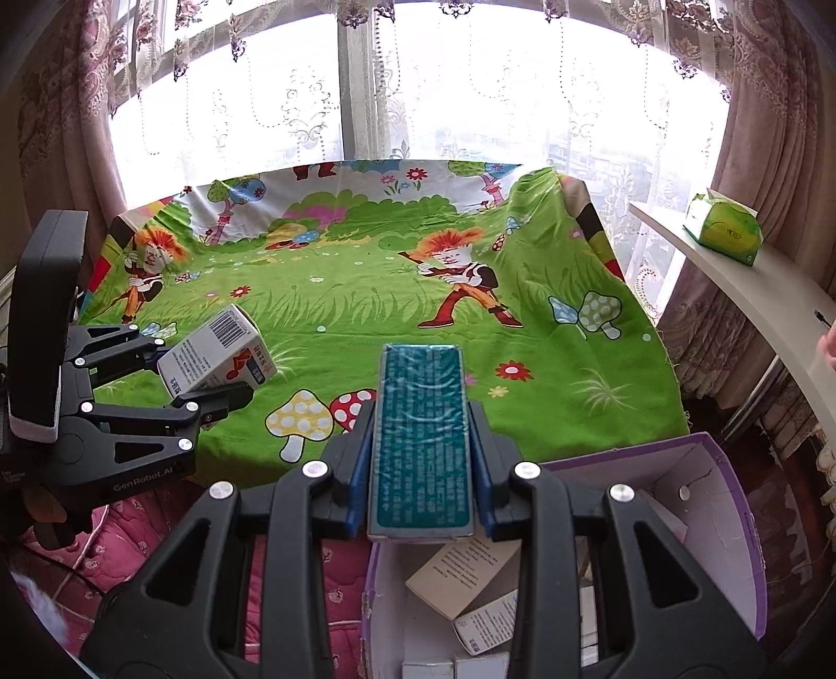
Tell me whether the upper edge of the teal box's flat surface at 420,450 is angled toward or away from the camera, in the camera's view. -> Away from the camera.
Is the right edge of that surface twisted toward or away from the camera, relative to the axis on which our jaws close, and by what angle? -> 0°.
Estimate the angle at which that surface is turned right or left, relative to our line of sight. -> 0°.
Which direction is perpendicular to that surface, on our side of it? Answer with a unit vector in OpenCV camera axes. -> [-0.01, -0.64, -0.77]
